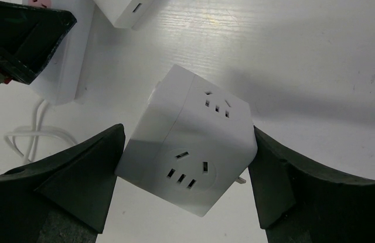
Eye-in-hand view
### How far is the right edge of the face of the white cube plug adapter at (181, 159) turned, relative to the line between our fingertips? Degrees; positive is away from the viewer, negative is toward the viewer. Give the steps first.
Normal (right, down, forward): (-0.09, 0.46, -0.88)
Line between the fingertips: (1.00, 0.00, -0.03)
Result: -3

